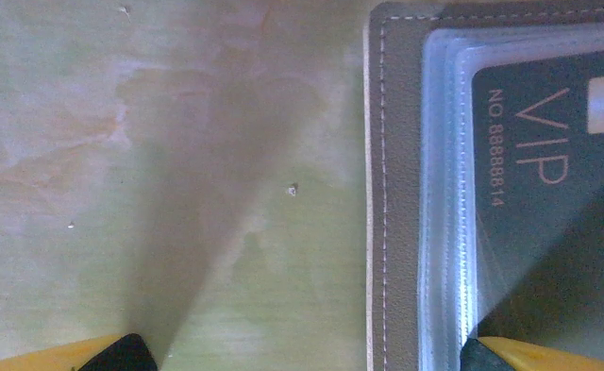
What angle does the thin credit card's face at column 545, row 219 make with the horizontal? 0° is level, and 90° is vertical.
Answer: 5°
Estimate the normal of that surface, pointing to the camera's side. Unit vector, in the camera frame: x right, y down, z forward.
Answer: [-0.02, 0.07, -1.00]
